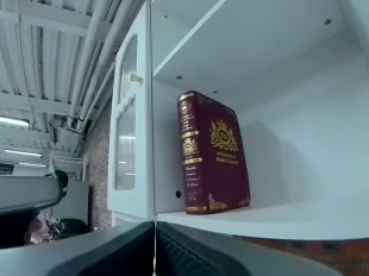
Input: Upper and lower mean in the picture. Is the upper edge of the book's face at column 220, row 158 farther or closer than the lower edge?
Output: farther
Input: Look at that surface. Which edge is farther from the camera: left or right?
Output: right
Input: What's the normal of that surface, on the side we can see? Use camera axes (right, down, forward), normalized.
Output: (0.67, -0.29, -0.68)
